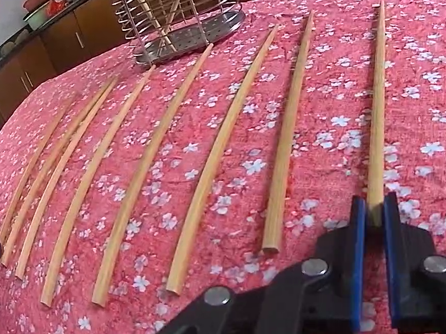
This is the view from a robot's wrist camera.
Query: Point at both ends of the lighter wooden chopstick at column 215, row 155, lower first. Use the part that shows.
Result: column 172, row 292 and column 277, row 24
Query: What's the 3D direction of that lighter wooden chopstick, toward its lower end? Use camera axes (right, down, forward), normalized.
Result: [-0.28, 0.74, -0.61]
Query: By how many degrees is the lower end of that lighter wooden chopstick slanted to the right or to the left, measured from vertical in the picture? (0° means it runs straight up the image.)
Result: Left by 21 degrees.
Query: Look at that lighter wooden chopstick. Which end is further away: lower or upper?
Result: Upper.
